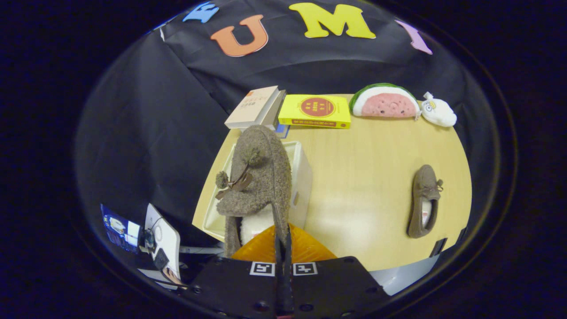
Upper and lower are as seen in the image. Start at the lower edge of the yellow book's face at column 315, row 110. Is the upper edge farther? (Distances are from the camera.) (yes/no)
yes

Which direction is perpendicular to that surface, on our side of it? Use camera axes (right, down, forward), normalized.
x=-0.20, y=-0.45, z=-0.87

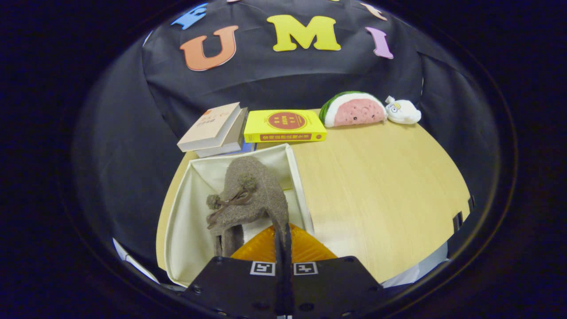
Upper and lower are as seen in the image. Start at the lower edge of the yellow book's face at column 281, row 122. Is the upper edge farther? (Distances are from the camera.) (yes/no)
yes

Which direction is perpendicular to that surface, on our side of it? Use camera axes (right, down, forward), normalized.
x=0.01, y=-0.66, z=-0.76

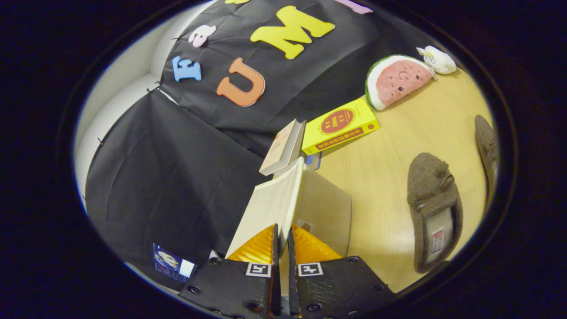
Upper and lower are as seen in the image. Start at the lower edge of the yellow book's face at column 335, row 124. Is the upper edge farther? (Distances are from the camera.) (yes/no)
yes

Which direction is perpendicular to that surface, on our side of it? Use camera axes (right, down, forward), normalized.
x=-0.69, y=-0.55, z=-0.47

